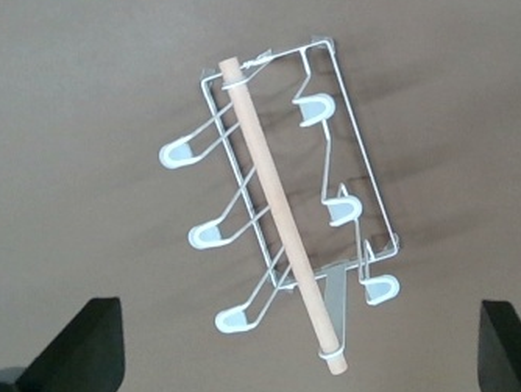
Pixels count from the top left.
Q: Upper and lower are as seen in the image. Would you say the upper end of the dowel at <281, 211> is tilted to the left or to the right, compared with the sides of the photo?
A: To the left.
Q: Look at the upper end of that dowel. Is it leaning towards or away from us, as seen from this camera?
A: Towards us.
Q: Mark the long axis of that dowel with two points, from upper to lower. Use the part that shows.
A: <226, 59> and <340, 373>
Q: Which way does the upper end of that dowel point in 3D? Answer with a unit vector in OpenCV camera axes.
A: [-0.34, -0.91, -0.24]
